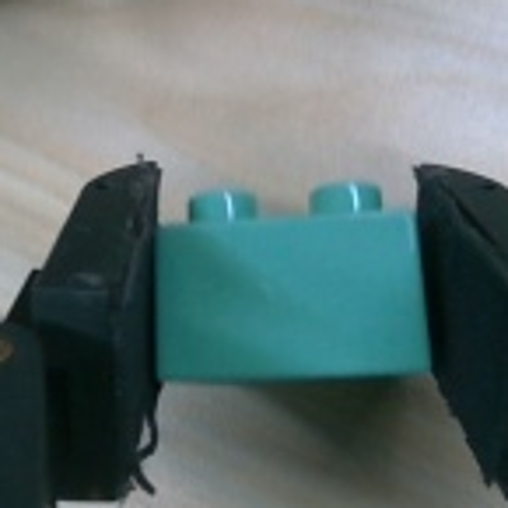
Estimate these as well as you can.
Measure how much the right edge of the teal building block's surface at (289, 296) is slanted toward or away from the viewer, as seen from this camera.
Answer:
Away by 2 degrees.
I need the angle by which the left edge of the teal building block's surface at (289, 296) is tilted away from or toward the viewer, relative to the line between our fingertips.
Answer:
Away by 3 degrees.
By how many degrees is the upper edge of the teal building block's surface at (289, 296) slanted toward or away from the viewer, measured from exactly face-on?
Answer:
Away by 8 degrees.
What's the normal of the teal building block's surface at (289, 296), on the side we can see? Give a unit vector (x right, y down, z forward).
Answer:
[-0.01, -0.19, -0.98]
